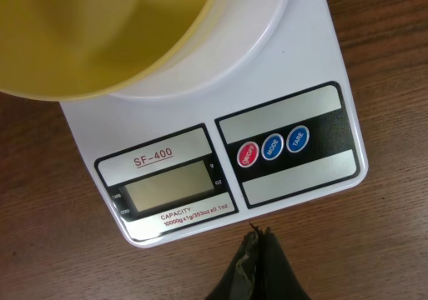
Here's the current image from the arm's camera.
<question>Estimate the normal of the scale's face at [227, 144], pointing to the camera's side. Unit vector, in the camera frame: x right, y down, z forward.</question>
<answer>x=-0.18, y=0.25, z=-0.95</answer>
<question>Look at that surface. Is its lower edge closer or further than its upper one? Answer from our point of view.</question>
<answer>Further</answer>
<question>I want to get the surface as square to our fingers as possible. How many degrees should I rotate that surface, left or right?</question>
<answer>0°</answer>
